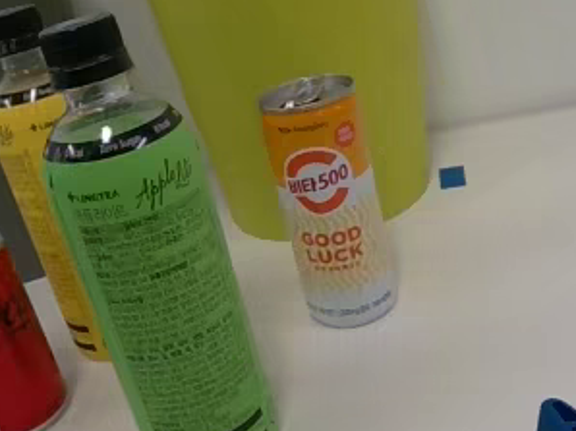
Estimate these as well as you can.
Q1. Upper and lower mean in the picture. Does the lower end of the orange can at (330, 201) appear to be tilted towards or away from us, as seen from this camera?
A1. away from us

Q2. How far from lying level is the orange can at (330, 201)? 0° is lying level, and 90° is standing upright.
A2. 89°

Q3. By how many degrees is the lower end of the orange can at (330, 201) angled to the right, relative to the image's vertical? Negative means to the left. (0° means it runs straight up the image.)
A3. 13

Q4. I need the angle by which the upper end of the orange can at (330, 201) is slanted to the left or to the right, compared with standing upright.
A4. to the left by 1°

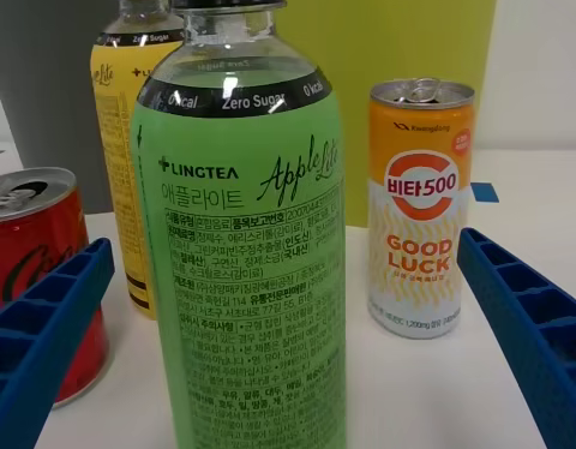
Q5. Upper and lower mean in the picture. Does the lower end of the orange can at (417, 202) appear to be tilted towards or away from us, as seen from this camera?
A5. away from us

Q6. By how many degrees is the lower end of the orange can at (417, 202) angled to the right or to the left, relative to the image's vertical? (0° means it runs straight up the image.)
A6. to the left by 2°

